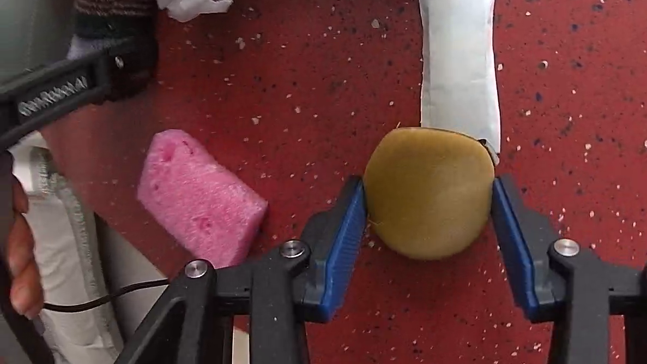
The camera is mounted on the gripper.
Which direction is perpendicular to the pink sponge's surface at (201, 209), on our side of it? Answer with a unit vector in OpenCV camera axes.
x=-0.27, y=0.20, z=-0.94
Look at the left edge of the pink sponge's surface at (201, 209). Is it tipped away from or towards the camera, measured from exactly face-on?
away from the camera
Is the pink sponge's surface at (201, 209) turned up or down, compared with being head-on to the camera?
down
